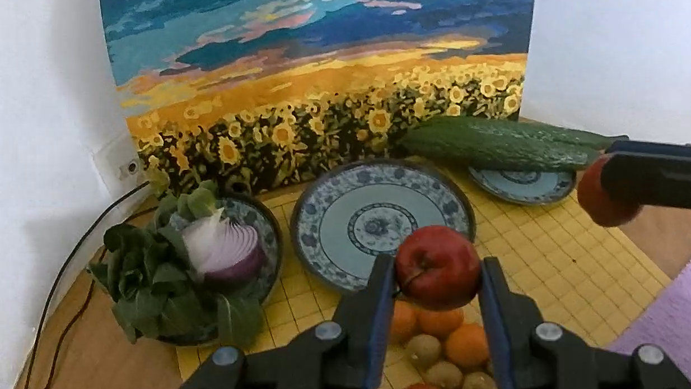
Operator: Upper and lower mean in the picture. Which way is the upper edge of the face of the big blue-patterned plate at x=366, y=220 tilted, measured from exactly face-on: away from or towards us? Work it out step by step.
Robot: Normal (right, down, forward): (-0.07, -0.71, -0.70)
Result: Away.
